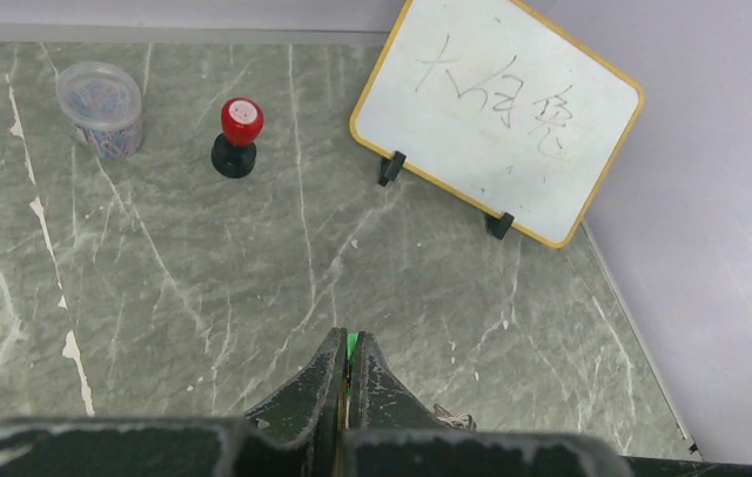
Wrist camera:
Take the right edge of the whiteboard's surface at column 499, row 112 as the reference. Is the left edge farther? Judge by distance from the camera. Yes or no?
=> No.
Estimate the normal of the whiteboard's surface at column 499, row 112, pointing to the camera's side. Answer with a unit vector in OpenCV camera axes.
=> (0.18, 0.12, -0.98)
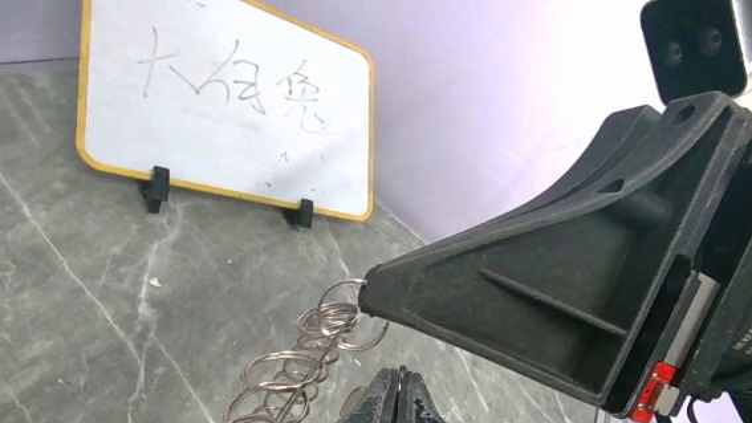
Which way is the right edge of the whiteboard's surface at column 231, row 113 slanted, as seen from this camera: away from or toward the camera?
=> Away.
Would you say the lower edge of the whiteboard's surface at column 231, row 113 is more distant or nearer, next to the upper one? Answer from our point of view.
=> Nearer.
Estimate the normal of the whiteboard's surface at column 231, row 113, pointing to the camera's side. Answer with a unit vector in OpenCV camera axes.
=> (0.58, -0.22, -0.79)
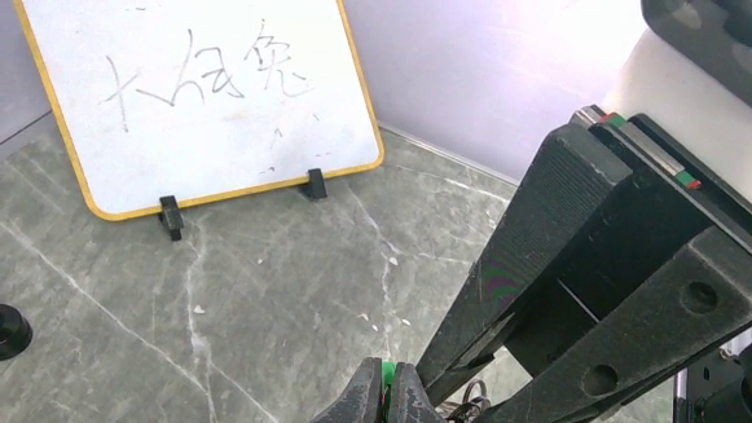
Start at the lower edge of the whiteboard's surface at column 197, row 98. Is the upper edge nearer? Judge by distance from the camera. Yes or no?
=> No.
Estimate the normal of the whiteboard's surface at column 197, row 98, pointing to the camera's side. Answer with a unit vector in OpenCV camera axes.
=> (0.39, -0.20, -0.90)
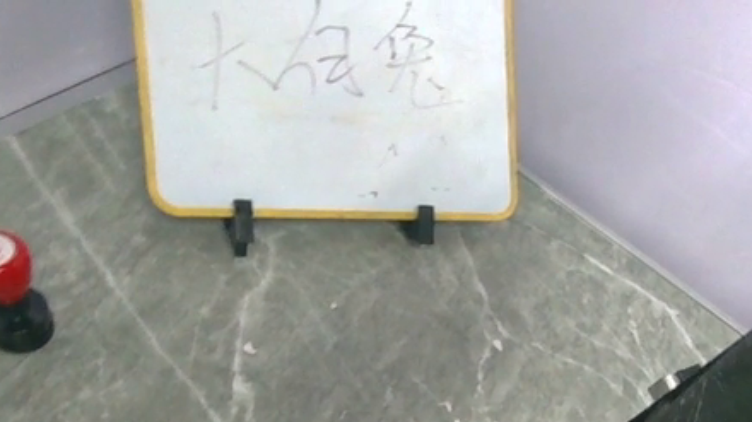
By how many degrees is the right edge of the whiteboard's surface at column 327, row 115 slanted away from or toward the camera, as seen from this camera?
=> 16 degrees away.
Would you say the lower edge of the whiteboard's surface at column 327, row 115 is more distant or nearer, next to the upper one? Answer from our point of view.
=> Nearer.
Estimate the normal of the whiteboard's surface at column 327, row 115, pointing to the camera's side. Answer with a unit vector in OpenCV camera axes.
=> (0.33, -0.19, -0.93)
